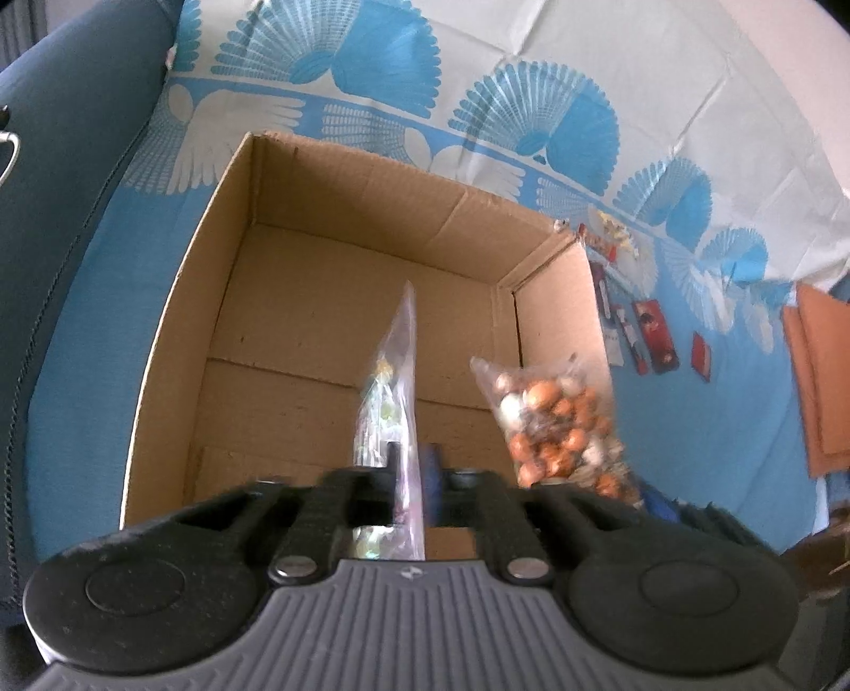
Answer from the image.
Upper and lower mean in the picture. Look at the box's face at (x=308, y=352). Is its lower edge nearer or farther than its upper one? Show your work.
Normal (right, down, forward): x=0.39, y=-0.37, z=-0.84
Result: nearer

